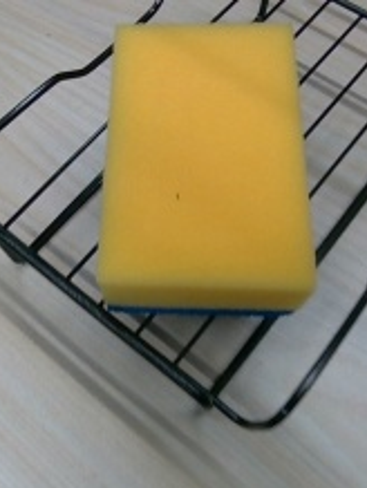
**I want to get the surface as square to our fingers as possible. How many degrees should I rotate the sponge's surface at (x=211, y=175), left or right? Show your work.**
Normal (right, down, forward): [0.01, -0.39, -0.92]
Fingers: [-0.07, -0.25, 0.97]
Result: Turn it 4 degrees right

